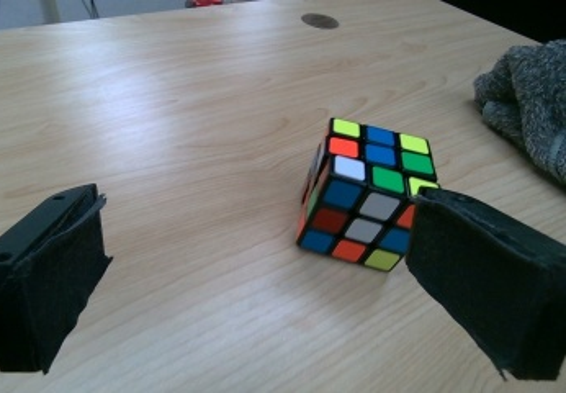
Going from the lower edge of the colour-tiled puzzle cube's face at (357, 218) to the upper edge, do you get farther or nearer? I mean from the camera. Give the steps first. Normal (right, down, forward): (-0.12, 0.66, -0.75)
Result: Nearer
